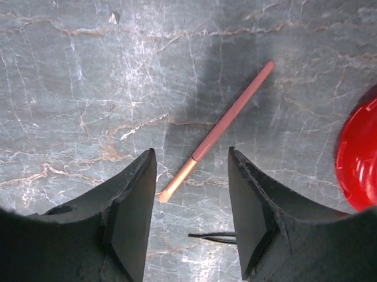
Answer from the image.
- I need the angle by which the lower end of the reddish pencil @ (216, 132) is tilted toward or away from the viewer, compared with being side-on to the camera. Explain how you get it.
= Ends: lower (160, 201); upper (273, 62)
Axis, upper to lower (right, down, forward): (-0.55, 0.71, 0.43)
Result: 23° away from the viewer
